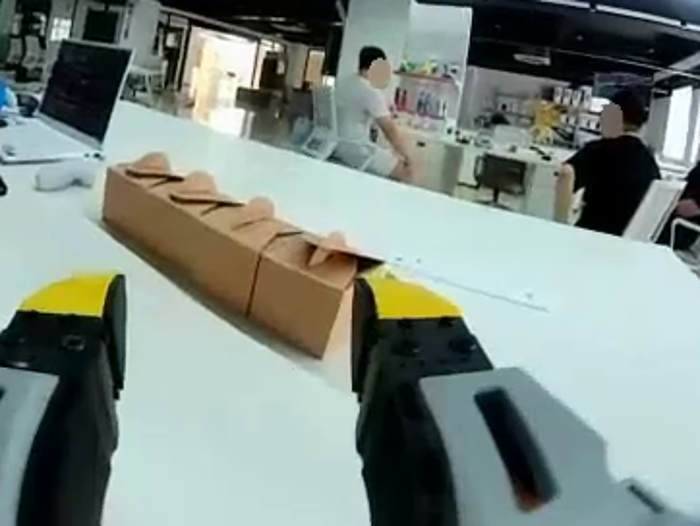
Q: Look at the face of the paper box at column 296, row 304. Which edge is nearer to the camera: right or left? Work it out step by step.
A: Normal (right, down, forward): [-0.43, 0.27, -0.86]
Result: right
